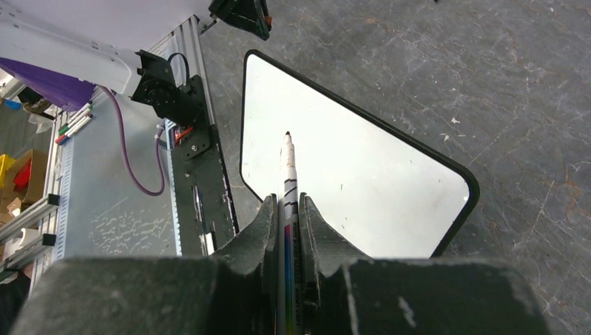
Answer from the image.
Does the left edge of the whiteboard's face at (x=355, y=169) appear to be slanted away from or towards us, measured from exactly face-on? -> Away
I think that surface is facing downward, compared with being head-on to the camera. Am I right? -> Yes
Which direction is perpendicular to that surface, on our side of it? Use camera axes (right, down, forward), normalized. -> [-0.76, 0.31, -0.58]
